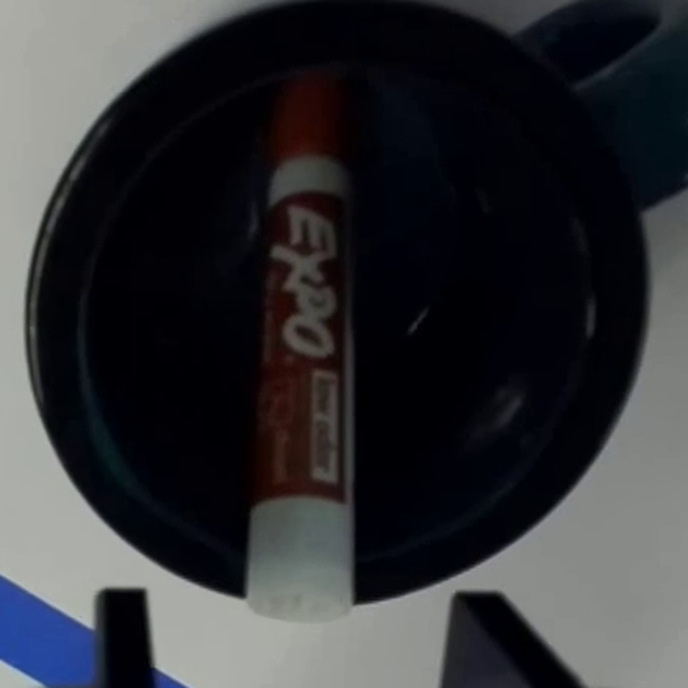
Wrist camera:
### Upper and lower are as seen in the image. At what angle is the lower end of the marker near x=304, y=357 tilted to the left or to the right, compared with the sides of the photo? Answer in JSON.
{"direction": "left", "degrees": 1}

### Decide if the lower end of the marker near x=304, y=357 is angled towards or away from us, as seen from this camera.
towards

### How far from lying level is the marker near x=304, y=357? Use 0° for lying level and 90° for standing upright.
49°

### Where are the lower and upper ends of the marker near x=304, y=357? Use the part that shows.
x=298, y=621 and x=311, y=73

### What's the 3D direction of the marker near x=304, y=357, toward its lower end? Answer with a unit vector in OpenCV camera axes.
(0.01, 0.86, -0.51)

